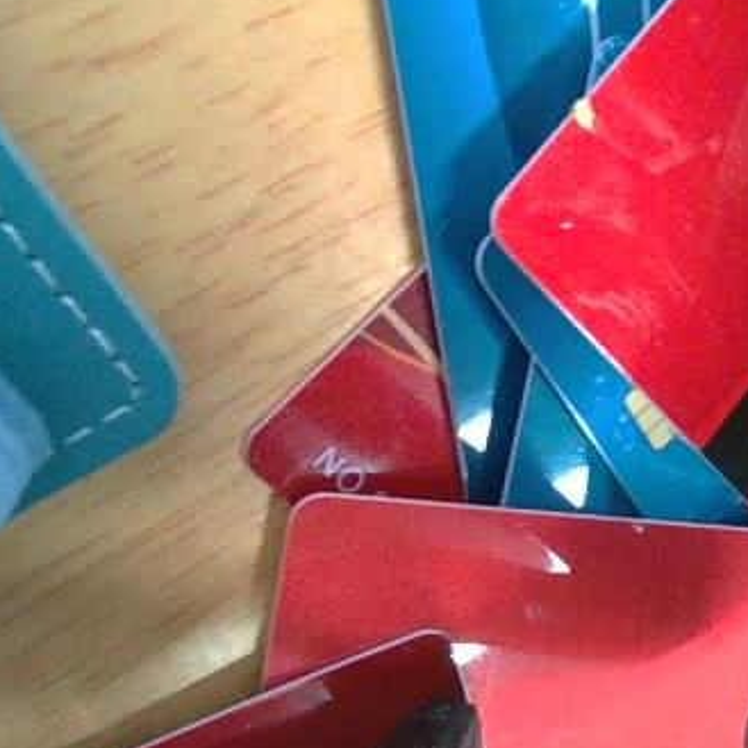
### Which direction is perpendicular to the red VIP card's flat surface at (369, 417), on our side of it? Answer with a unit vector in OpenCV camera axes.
x=0.25, y=0.24, z=-0.94

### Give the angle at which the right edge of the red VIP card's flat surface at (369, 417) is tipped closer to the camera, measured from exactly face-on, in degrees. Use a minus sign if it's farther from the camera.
-15

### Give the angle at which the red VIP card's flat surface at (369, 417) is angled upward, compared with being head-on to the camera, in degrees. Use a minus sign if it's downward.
-17

